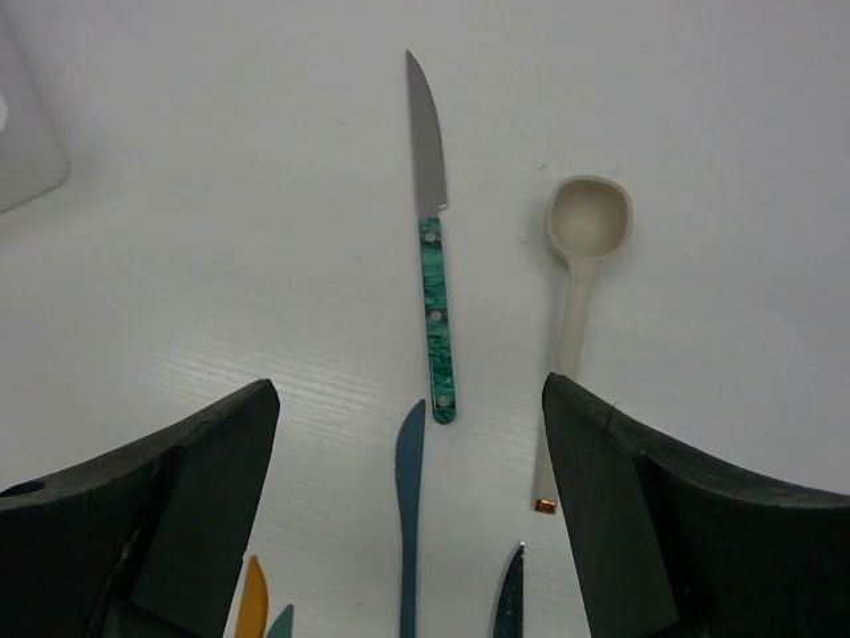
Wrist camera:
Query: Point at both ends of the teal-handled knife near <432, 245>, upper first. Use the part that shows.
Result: <421, 51> and <443, 423>
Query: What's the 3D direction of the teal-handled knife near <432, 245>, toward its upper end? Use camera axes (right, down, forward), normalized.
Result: x=-0.05, y=-0.95, z=0.31
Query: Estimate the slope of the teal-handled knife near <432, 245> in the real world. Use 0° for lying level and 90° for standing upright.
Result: 3°
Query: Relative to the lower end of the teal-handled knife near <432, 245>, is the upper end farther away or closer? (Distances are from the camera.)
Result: Farther away
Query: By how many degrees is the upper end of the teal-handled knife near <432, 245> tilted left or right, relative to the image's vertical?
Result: Left by 3°
